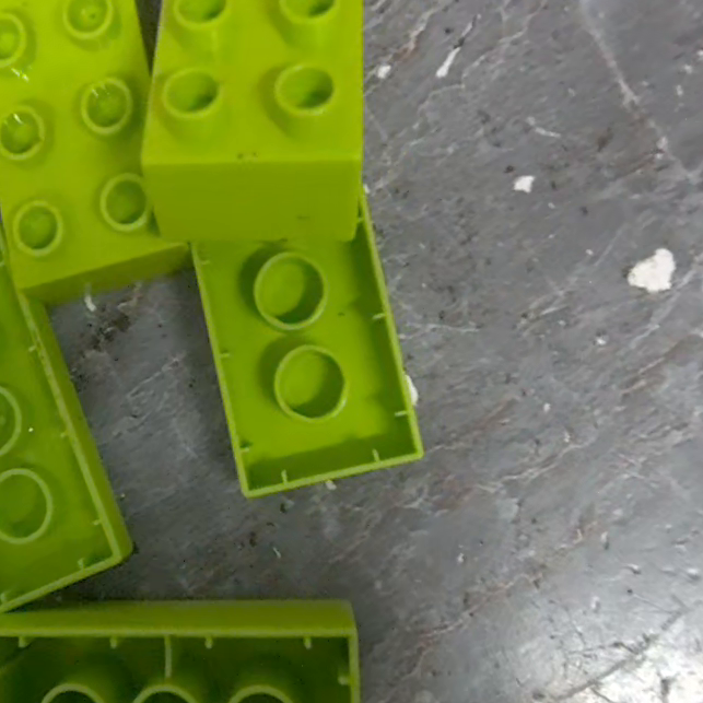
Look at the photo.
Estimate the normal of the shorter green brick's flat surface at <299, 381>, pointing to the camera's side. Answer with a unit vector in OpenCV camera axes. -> (0.02, 0.01, -1.00)
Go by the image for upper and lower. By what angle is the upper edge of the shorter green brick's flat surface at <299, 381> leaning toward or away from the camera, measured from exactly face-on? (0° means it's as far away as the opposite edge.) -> 2 degrees toward
